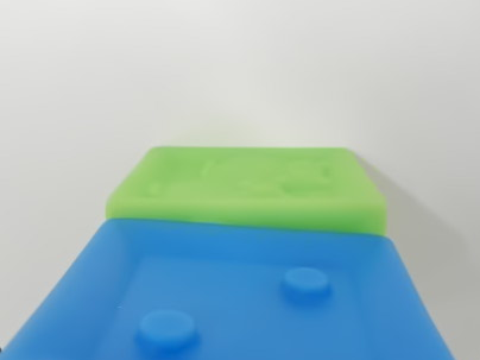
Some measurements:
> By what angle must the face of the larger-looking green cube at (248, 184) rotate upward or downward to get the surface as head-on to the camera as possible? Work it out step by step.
Normal (right, down, forward): x=0.00, y=-0.96, z=-0.28
Result: turn it 73° downward
